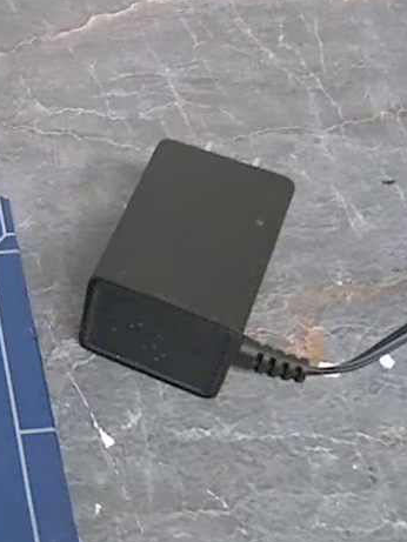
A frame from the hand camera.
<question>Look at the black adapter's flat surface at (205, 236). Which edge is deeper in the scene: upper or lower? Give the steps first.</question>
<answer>Normal (right, down, forward): x=0.25, y=-0.65, z=-0.71
Result: The upper edge.</answer>
